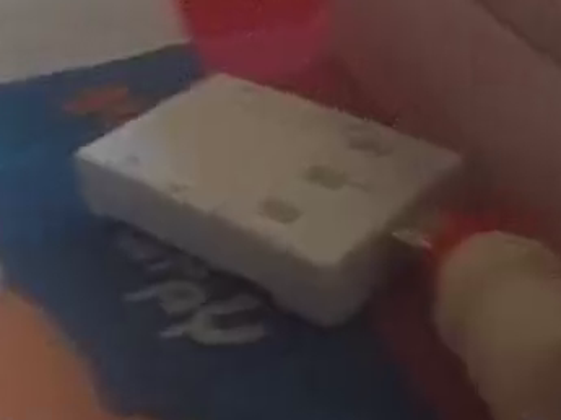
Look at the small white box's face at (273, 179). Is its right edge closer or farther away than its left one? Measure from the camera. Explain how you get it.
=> Normal (right, down, forward): (-0.11, -0.81, -0.58)
Result: Closer
